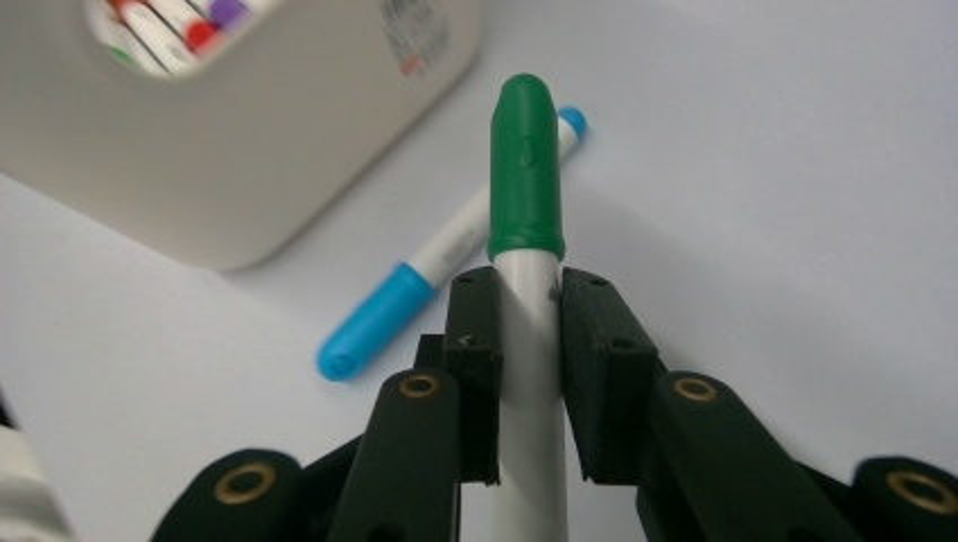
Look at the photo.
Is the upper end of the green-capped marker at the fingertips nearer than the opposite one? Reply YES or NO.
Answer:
NO
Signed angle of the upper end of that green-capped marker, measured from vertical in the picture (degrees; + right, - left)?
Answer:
3
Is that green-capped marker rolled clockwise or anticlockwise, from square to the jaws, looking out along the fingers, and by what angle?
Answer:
clockwise by 5°
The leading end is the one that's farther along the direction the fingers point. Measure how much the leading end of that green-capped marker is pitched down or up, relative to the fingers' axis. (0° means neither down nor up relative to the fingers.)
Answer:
up by 53°
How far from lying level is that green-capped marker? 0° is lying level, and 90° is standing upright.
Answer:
4°
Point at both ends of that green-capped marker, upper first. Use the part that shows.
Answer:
(532, 75) and (524, 259)
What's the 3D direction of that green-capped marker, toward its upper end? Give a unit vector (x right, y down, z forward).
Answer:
[0.07, -0.94, 0.32]
